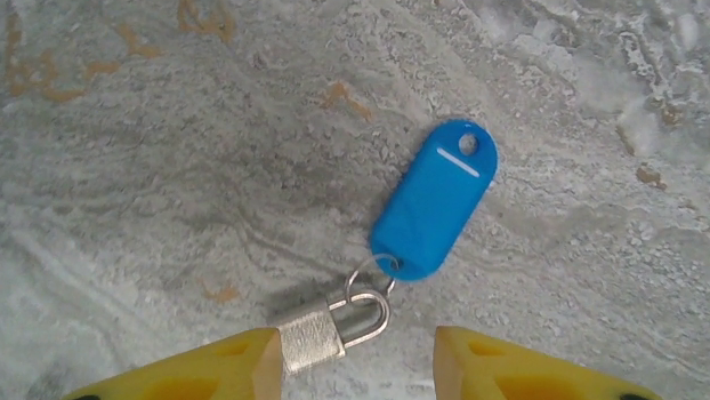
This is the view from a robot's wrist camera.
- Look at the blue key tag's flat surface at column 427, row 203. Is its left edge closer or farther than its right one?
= closer
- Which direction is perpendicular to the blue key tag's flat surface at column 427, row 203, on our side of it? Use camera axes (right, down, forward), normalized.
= [0.10, 0.07, -0.99]
